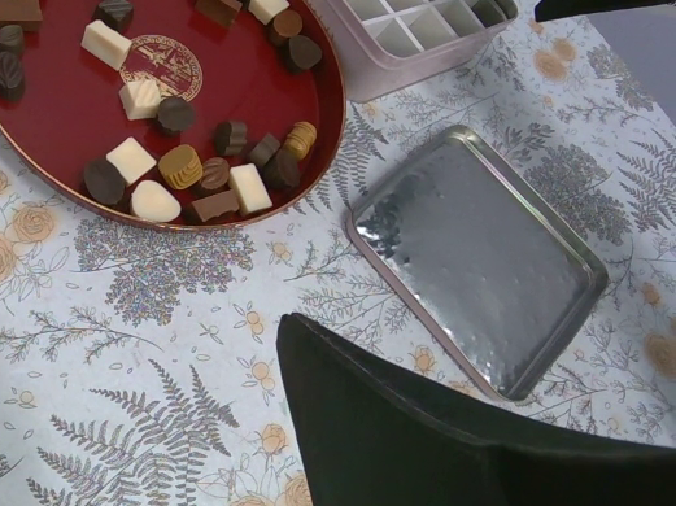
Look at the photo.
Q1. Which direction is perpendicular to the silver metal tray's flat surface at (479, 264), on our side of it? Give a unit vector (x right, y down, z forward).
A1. [0.53, -0.36, -0.77]

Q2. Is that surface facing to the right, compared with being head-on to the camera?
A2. Yes

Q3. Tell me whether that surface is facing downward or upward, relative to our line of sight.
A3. Up

